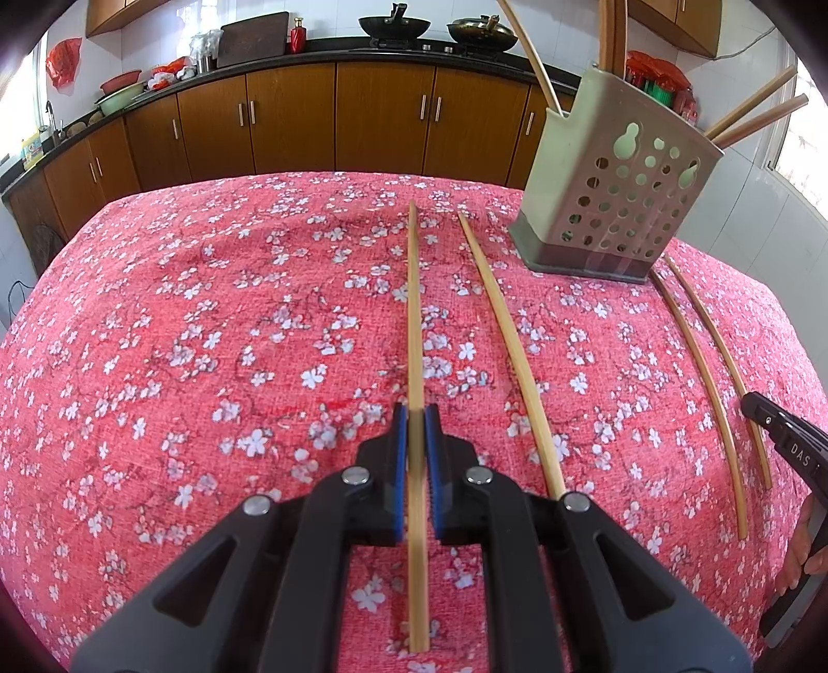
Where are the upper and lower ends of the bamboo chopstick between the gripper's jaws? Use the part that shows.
(412,201) and (419,653)
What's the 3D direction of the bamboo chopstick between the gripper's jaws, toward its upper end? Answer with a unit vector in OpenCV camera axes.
[-0.01, -0.79, 0.62]
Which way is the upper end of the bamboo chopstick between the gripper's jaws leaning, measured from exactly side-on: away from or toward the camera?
Away.
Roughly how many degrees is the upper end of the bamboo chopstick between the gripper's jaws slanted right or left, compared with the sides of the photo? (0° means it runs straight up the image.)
Left by 1°.
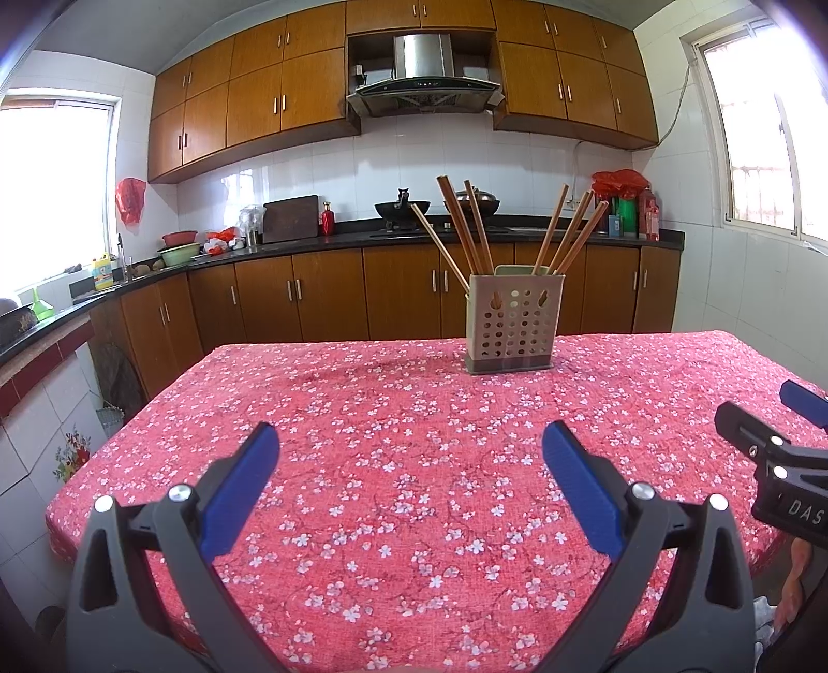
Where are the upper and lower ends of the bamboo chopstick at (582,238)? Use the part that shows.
(605,201) and (558,275)
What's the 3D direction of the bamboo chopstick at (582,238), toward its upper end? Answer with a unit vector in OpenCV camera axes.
[0.33, -0.68, -0.65]
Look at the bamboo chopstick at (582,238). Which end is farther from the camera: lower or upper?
Lower.
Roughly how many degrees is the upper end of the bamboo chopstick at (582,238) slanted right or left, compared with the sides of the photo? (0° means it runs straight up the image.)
Right by 33°.
